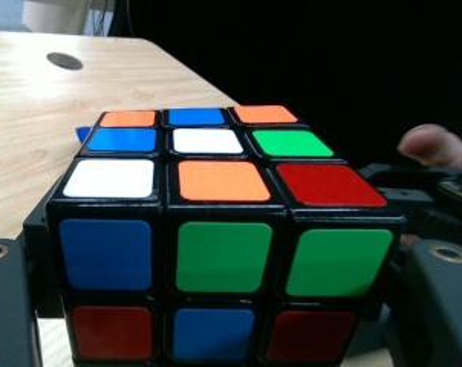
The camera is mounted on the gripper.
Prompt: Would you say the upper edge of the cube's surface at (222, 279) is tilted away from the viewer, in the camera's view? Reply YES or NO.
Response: NO

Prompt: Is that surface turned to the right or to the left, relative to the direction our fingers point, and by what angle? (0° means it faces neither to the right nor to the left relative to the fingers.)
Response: Left by 2°.

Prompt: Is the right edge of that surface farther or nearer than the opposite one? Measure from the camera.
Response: Farther.

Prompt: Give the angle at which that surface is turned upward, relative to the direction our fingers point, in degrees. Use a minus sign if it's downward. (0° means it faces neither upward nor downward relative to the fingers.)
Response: -8

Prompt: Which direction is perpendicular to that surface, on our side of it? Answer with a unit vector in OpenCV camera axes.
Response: (0.15, 0.44, -0.89)

